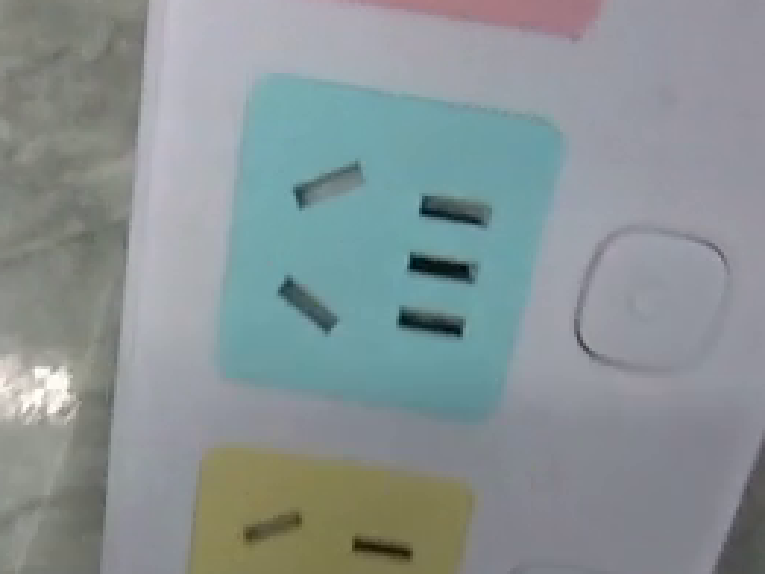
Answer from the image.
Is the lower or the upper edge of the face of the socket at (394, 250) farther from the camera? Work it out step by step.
Normal (right, down, forward): (-0.01, 0.22, -0.98)
Result: the lower edge
